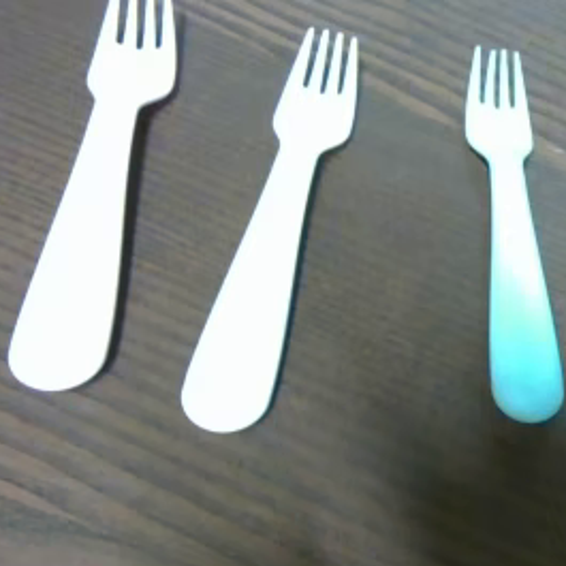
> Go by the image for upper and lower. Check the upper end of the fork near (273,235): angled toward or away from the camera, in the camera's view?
Away.
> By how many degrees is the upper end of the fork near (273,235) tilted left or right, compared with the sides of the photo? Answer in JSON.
{"direction": "right", "degrees": 16}
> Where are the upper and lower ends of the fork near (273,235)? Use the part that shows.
(334,30) and (217,432)
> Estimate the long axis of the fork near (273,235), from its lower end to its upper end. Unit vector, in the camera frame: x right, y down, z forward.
x=0.22, y=-0.79, z=0.58
